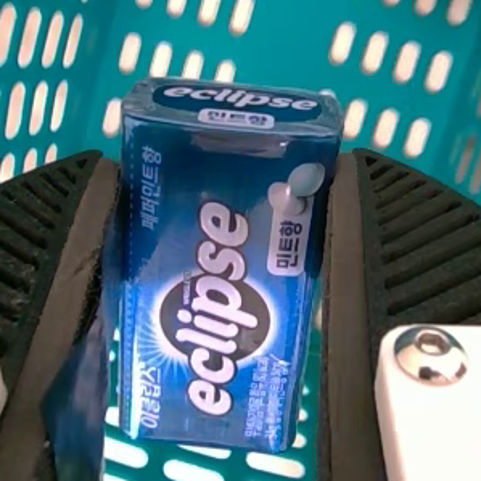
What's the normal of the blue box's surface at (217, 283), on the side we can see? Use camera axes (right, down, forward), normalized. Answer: x=-0.07, y=0.46, z=-0.88
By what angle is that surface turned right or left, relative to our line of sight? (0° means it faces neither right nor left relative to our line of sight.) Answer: 7 deg left.
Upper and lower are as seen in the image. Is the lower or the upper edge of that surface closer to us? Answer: Upper.
